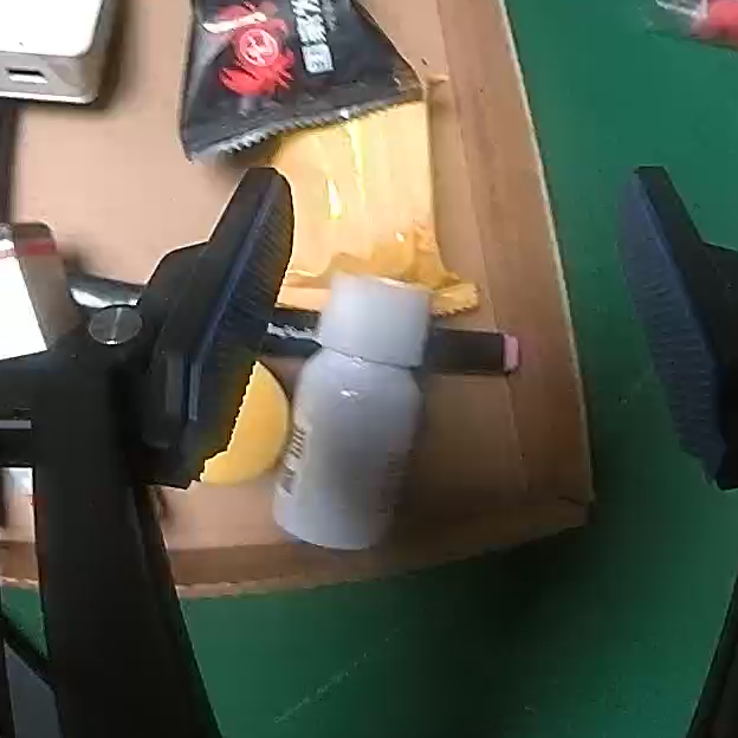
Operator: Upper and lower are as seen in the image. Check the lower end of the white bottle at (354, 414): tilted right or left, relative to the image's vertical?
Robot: left
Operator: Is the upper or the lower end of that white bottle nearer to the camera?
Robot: the upper end
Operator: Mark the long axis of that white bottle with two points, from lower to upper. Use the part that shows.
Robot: (327, 547) and (382, 278)
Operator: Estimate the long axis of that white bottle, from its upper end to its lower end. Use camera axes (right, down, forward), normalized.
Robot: [-0.20, 0.97, 0.13]
